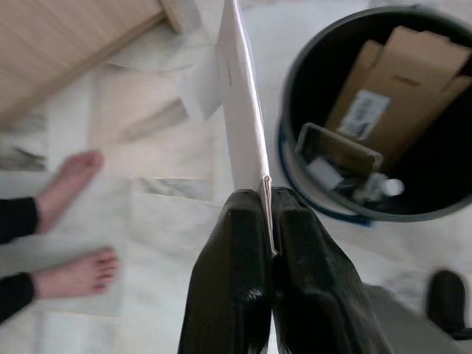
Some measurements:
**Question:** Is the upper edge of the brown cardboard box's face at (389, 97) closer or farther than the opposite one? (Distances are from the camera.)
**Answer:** Closer

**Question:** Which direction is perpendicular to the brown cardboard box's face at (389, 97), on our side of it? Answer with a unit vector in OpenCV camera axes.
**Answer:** x=-0.31, y=0.74, z=-0.60

